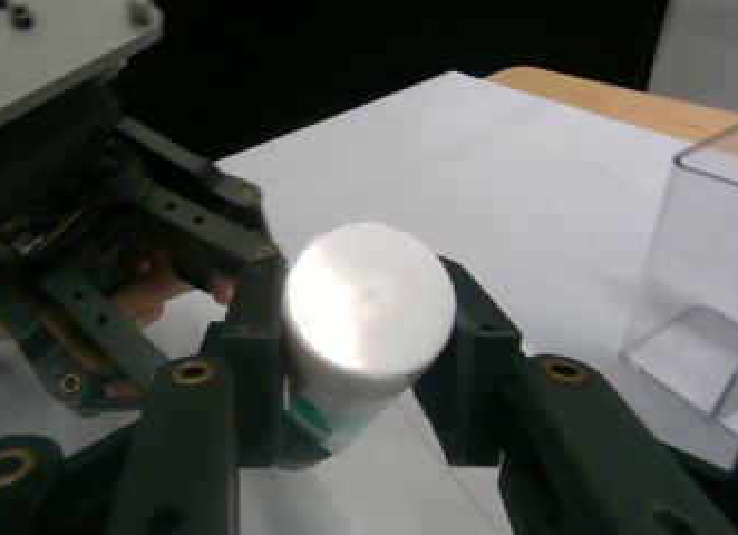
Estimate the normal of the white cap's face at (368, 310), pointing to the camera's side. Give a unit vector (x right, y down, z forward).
x=0.15, y=-0.47, z=-0.87
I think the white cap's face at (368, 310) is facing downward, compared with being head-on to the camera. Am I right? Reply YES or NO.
NO
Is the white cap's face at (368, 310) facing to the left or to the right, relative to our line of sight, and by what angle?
9 deg right
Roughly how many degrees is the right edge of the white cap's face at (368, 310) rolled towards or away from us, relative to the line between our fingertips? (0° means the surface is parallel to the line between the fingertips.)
1 deg away
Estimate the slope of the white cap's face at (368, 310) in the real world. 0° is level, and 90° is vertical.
26 deg
